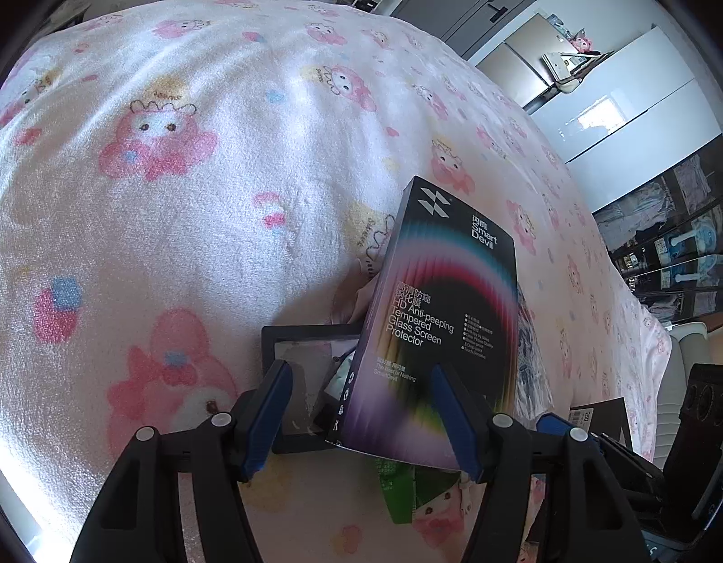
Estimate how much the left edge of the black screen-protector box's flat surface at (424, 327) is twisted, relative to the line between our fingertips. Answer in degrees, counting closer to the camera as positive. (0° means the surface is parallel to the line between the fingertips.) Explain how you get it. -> Normal (right, down, forward): [0.34, -0.39, -0.86]
Line between the fingertips: [1.00, 0.01, 0.02]
Result: 19
